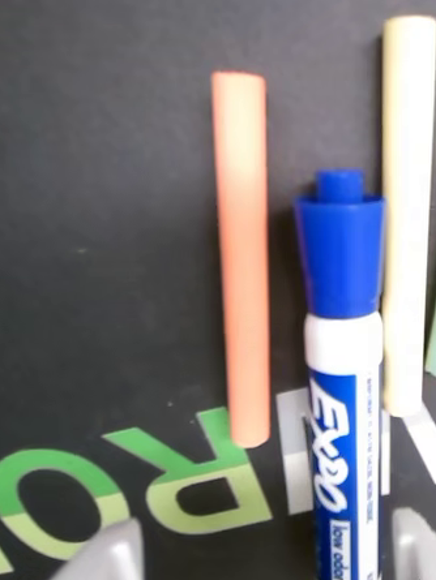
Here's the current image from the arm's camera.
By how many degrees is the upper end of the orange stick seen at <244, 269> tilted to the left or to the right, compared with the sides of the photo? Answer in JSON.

{"direction": "left", "degrees": 2}

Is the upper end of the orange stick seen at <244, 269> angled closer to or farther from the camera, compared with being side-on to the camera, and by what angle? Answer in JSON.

{"direction": "closer", "degrees": 19}

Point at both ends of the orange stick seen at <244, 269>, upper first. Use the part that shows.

<236, 72> and <250, 447>

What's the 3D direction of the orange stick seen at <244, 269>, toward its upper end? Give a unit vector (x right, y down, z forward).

x=-0.05, y=-0.94, z=-0.33

